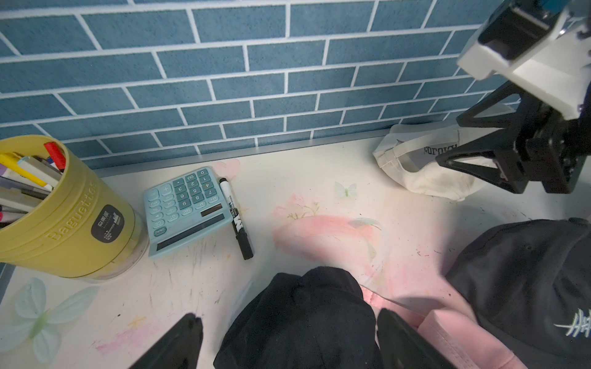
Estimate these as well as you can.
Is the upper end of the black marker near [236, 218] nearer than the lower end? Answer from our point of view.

nope

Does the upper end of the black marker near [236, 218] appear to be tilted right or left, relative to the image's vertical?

left

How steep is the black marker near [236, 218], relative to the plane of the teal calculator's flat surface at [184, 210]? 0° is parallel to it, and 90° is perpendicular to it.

10°

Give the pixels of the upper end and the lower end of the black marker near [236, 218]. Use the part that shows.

[223, 177] and [248, 258]

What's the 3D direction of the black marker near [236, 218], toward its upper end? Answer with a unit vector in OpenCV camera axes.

x=-0.41, y=-0.78, z=0.47

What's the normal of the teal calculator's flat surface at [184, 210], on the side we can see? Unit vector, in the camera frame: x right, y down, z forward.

x=0.02, y=-0.69, z=-0.73

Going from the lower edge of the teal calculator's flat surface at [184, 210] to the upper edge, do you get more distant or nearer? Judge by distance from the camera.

more distant

